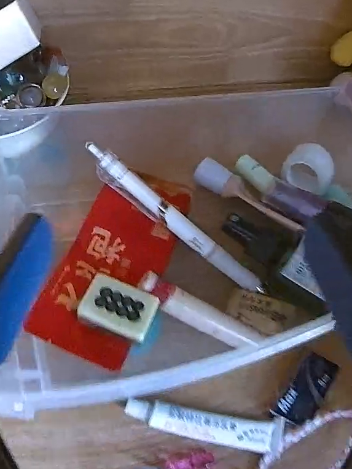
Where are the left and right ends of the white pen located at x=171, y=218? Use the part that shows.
x=87, y=143 and x=258, y=289

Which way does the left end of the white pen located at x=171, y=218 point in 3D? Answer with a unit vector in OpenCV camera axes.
x=-0.74, y=-0.64, z=-0.21

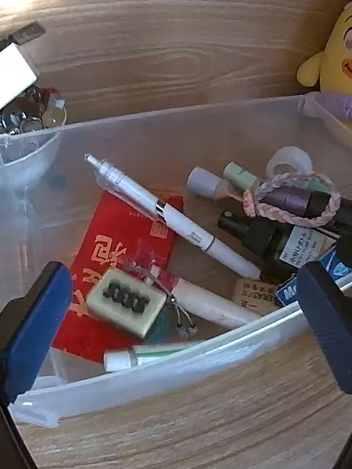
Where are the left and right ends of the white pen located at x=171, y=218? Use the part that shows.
x=85, y=156 and x=258, y=278

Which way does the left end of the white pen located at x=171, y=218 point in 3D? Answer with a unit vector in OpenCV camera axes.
x=-0.81, y=-0.57, z=-0.11

